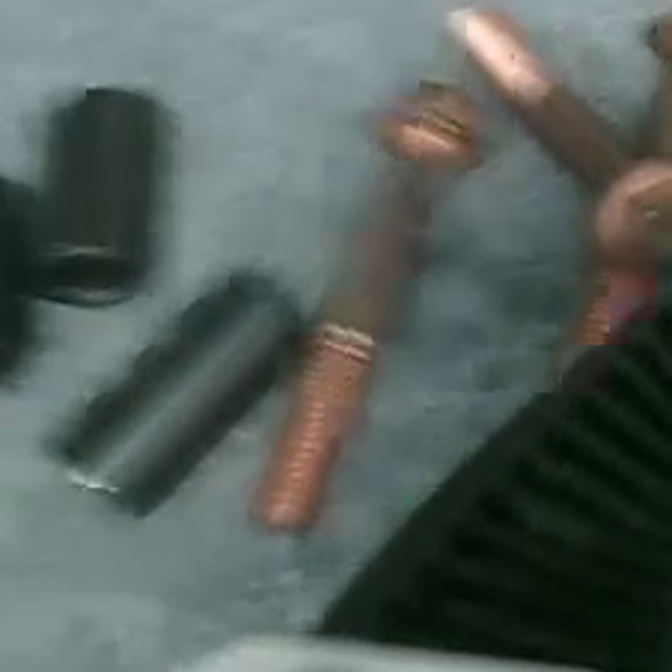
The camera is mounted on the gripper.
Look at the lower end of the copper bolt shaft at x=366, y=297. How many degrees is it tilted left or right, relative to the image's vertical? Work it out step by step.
Ends: lower x=273, y=528; upper x=452, y=89
Result: Left by 22°.

